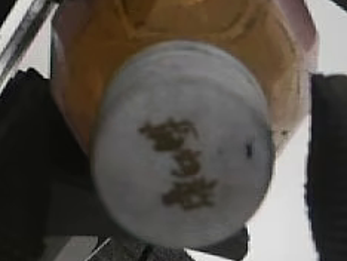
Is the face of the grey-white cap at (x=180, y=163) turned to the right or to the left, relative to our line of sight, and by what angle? 3 degrees to the left.
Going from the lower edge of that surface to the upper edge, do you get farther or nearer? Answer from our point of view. Nearer.
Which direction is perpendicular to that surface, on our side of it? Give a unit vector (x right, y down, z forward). (-0.06, 0.30, -0.95)
